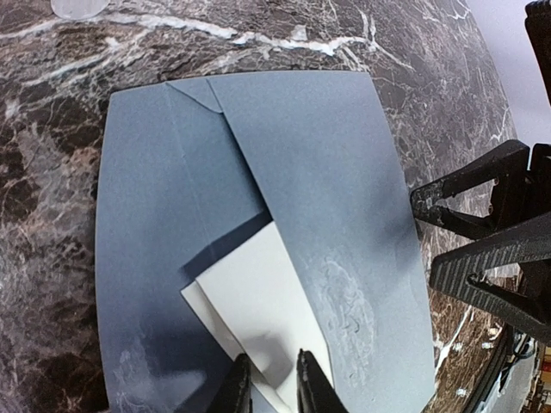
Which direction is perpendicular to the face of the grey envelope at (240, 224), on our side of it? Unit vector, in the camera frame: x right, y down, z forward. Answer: [0.54, -0.09, -0.84]
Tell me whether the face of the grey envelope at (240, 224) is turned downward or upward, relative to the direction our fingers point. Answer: Up
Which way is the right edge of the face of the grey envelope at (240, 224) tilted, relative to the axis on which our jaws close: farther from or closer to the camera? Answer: Farther
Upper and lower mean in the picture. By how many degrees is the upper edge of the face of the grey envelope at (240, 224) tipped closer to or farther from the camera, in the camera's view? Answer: 2° farther
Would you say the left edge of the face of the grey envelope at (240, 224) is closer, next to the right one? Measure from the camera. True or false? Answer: True
